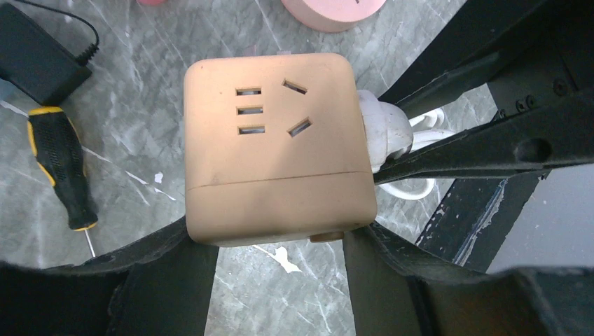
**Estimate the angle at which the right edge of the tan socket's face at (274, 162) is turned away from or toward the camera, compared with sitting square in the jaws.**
5 degrees away from the camera

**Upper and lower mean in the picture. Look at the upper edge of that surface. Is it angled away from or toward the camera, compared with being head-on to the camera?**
away from the camera

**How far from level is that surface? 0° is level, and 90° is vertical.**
25 degrees

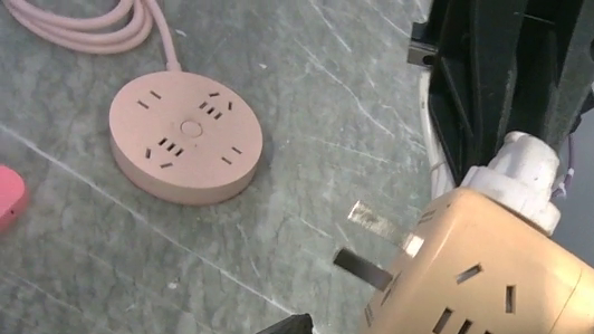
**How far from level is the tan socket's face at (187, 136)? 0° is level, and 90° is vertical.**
1 degree

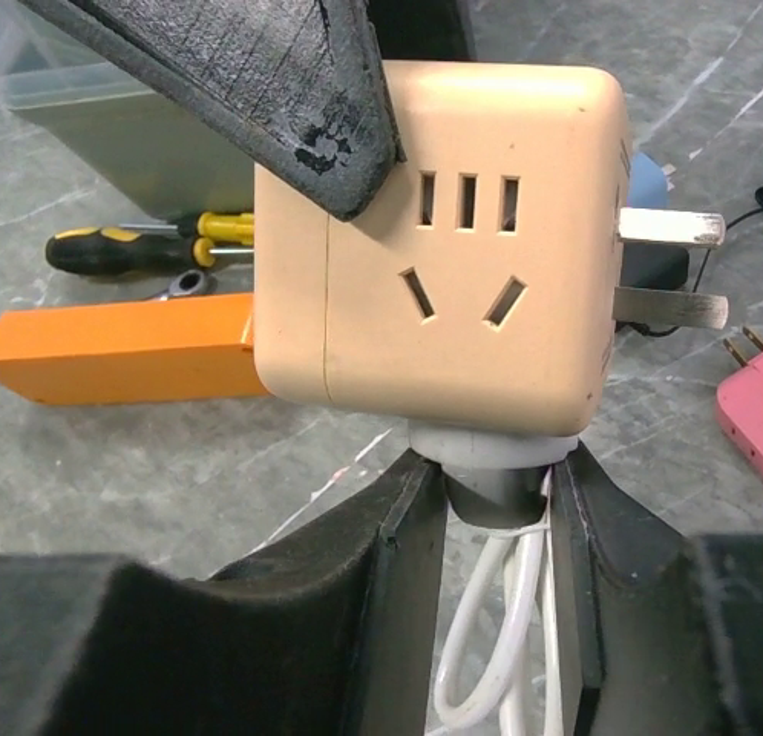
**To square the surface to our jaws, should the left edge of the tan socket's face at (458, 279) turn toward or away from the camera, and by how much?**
turn it 8 degrees toward the camera

